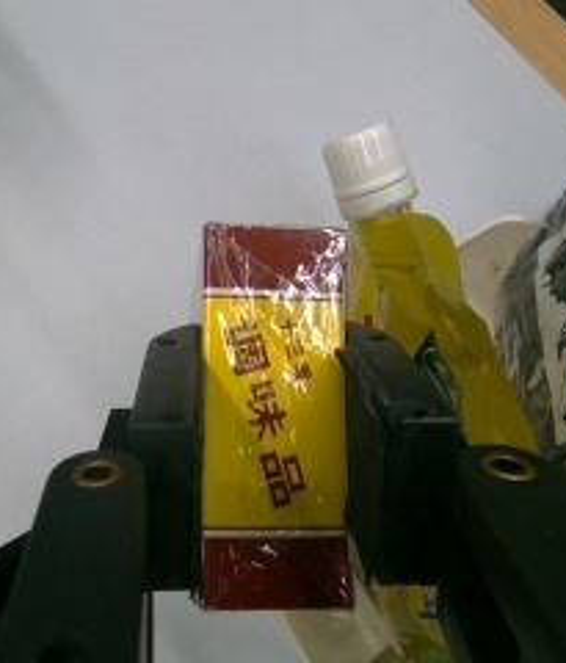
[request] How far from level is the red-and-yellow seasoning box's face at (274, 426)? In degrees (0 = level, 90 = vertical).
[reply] 12 deg
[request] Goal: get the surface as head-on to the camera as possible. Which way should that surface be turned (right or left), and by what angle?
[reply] turn it 8 deg left
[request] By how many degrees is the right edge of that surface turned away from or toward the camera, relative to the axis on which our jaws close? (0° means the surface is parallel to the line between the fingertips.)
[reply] 2 deg away from the camera
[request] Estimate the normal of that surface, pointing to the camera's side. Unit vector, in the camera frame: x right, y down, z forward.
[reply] [0.16, -0.13, -0.98]
